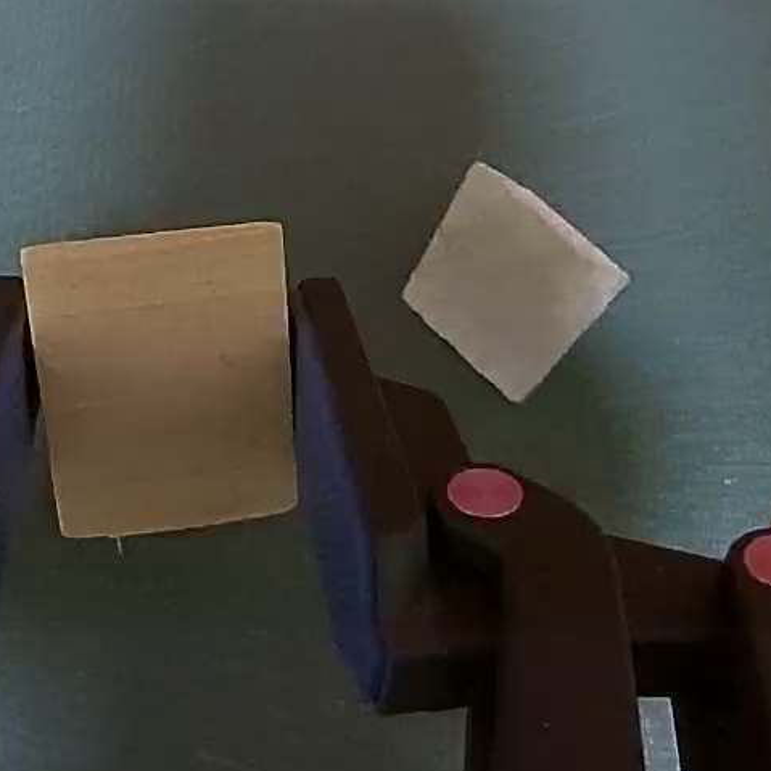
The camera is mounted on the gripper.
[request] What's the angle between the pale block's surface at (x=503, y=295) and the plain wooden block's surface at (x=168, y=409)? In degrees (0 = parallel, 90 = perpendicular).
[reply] 53°.
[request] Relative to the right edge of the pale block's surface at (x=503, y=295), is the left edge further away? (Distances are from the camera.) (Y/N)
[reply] Y
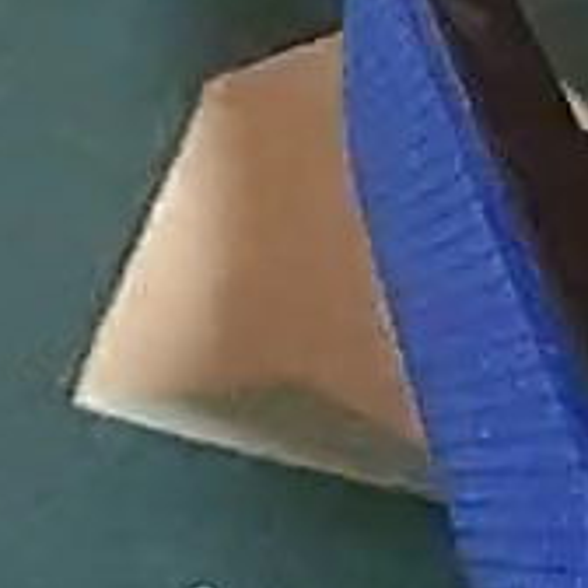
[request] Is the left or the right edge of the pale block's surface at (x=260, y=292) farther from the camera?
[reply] Left.
